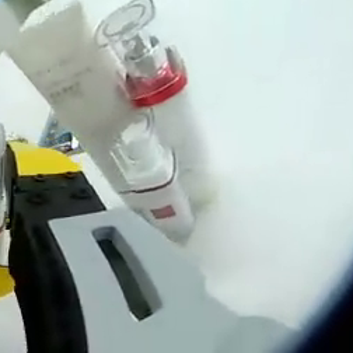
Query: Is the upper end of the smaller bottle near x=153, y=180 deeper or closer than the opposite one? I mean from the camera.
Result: closer
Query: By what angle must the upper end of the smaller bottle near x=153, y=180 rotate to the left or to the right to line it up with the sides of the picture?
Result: turn it right by 22 degrees
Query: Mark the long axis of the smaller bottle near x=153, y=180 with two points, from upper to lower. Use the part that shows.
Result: x=125, y=117 and x=175, y=243
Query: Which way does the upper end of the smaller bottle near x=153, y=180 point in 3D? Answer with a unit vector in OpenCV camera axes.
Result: [-0.27, -0.65, -0.71]
